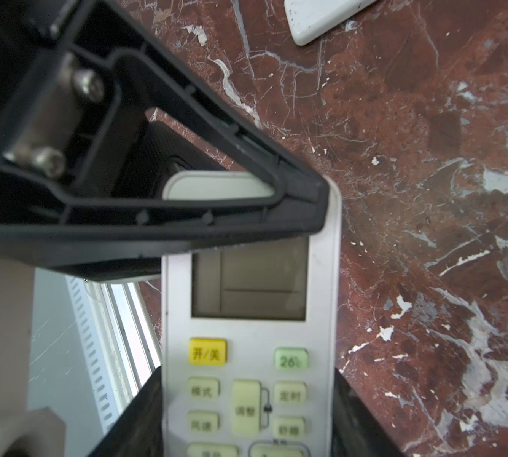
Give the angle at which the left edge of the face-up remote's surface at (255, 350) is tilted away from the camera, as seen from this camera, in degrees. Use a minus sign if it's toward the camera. 1
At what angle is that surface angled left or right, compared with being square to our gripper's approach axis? 5° left
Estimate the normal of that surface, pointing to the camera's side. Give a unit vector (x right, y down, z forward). x=-0.02, y=0.00, z=-1.00
